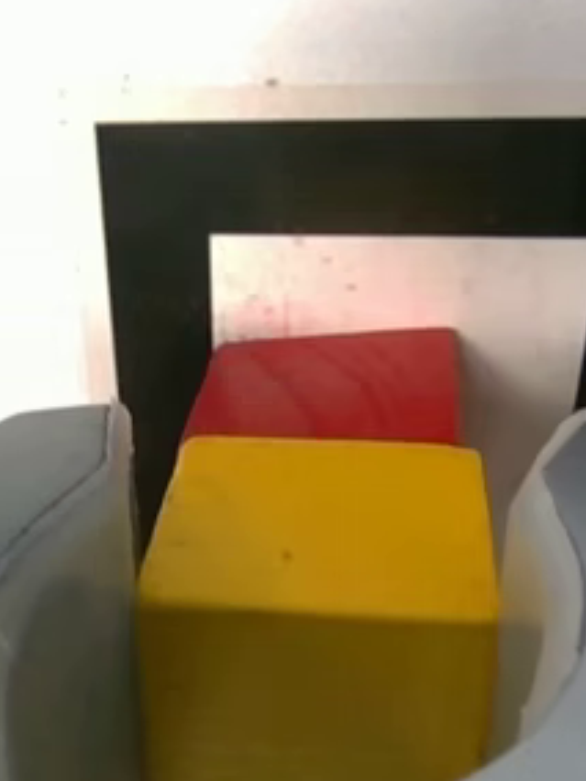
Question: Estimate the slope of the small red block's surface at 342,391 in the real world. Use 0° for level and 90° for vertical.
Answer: 87 degrees

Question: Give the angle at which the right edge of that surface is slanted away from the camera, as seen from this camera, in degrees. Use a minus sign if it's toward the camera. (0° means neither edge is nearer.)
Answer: -6

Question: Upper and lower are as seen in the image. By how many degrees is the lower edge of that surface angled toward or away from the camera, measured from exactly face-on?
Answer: Toward the camera by 59 degrees

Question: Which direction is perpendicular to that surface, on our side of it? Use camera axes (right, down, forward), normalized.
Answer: (-0.08, -0.86, -0.51)

